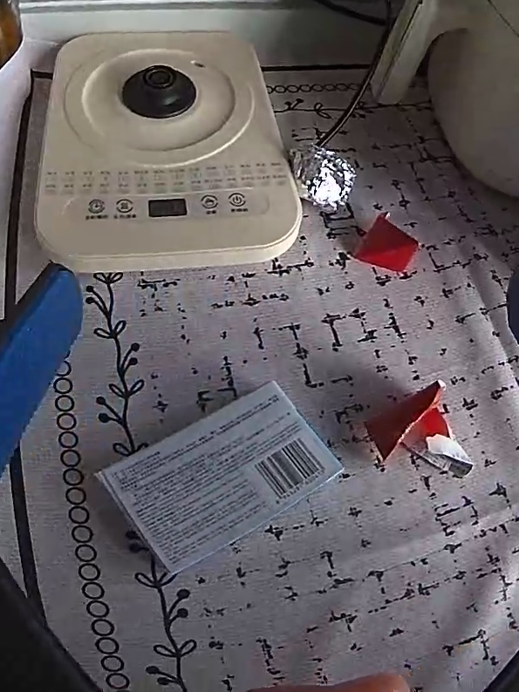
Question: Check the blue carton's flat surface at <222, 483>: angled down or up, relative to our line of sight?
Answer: up

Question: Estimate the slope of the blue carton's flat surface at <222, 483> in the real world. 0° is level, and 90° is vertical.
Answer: 1 degree

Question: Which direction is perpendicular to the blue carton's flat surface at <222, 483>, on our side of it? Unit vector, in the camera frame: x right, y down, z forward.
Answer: (0.12, -0.40, -0.91)

